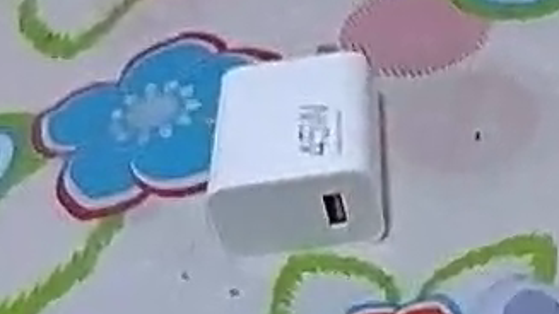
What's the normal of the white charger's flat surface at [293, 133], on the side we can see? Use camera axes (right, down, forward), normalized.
[-0.23, -0.74, -0.63]

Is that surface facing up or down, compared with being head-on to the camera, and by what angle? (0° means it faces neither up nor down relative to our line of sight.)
Up by 51°.

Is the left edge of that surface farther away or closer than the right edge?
Farther away.

